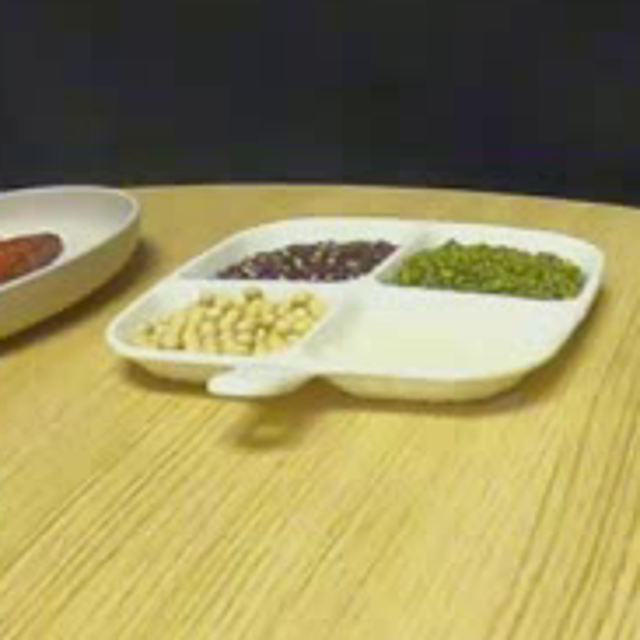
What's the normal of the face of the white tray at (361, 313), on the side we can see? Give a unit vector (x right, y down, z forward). (-0.11, -0.90, -0.41)
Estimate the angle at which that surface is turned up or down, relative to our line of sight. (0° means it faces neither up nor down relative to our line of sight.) up by 66°
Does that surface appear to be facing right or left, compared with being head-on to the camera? left
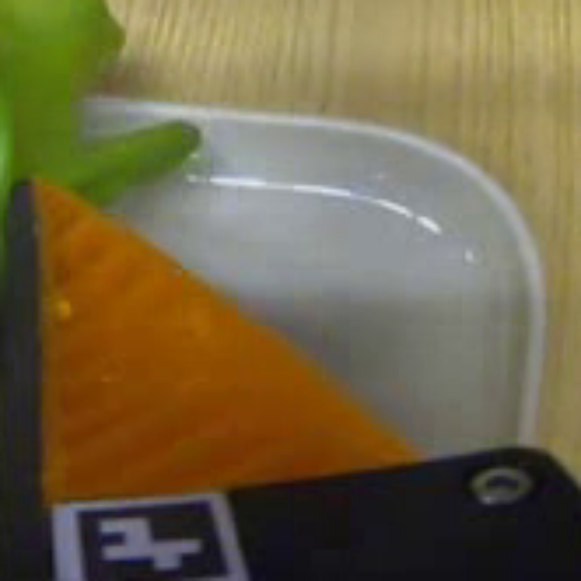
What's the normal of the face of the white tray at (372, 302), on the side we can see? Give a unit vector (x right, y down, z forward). (0.05, -0.21, -0.98)
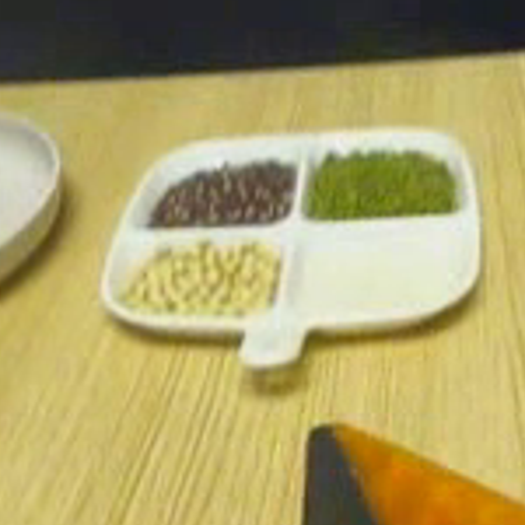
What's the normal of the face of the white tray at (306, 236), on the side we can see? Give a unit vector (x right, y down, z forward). (-0.15, -0.76, -0.64)
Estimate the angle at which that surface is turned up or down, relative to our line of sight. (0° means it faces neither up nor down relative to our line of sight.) up by 51°
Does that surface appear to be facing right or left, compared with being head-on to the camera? left
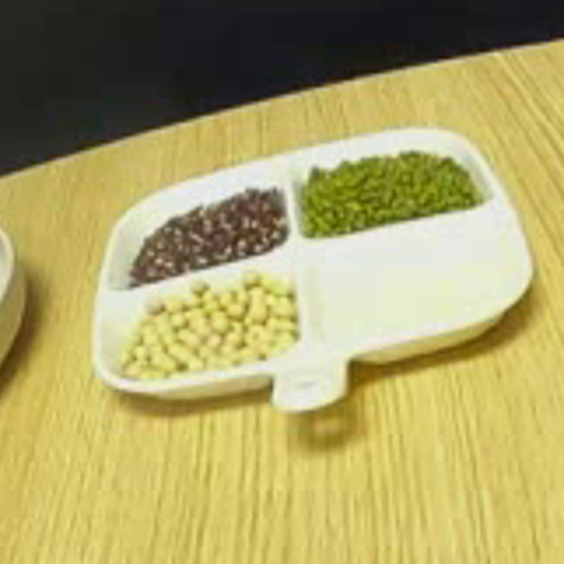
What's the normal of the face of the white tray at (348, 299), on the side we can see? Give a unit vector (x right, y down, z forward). (-0.35, -0.77, -0.54)
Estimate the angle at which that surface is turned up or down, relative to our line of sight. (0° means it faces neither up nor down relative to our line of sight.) up by 53°
